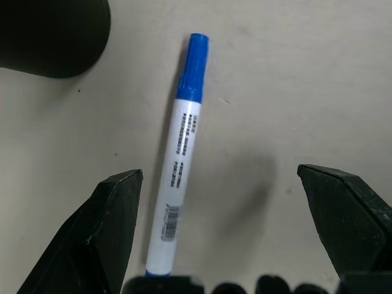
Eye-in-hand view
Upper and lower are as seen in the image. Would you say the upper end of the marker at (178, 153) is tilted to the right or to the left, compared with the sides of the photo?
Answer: right
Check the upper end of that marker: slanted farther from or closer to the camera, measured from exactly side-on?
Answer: closer
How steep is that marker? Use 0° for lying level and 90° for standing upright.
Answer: 3 deg
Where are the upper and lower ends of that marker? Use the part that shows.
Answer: (201, 34) and (155, 277)
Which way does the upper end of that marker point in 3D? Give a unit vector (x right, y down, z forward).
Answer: (0.19, -0.98, -0.07)
